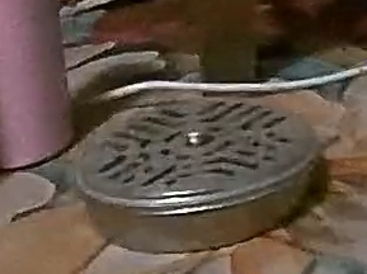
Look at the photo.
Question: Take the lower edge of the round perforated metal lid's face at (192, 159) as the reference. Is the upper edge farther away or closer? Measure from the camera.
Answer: Farther away

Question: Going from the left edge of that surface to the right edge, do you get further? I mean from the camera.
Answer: No

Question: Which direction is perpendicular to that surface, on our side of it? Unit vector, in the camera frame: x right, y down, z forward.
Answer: [-0.09, -0.89, -0.44]

